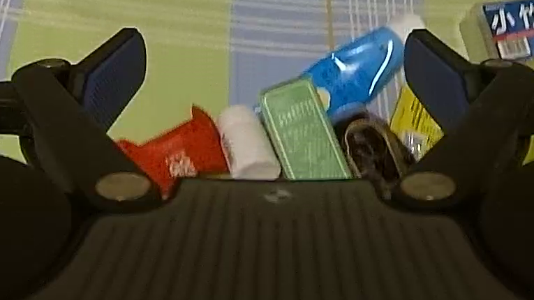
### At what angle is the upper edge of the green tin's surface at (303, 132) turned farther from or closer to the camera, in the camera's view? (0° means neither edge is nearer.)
farther from the camera by 7°

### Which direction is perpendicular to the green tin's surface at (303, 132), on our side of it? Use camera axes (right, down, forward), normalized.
[-0.03, -0.09, -1.00]

